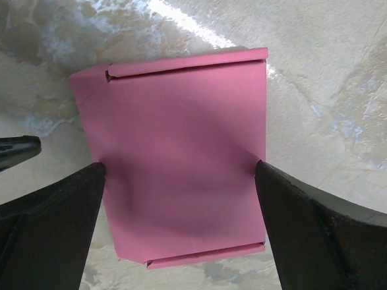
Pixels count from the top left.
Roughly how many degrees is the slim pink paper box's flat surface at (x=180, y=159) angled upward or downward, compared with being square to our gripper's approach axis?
Upward by 31°
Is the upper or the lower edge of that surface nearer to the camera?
The upper edge
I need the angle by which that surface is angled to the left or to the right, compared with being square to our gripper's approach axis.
To the right by 5°
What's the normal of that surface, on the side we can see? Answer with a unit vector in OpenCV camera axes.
[0.11, 0.36, -0.93]
